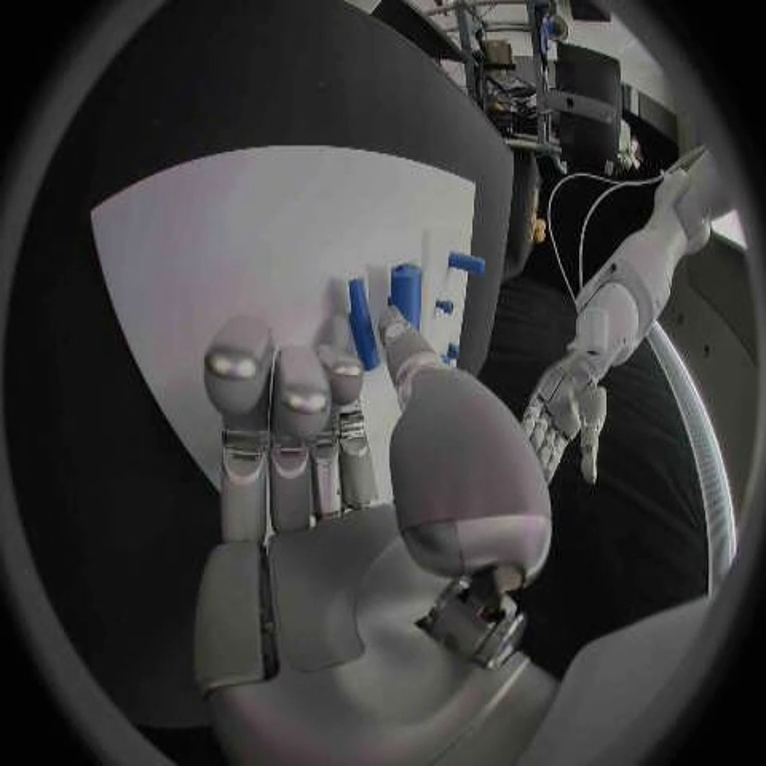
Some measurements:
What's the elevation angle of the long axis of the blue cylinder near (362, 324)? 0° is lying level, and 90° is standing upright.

6 degrees

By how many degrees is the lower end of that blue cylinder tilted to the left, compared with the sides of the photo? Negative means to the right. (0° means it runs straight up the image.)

-10

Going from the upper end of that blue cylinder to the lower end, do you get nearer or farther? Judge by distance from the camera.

farther

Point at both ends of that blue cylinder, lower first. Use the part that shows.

(370, 369) and (353, 279)

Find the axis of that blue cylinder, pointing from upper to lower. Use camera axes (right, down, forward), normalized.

[0.16, 0.81, 0.56]

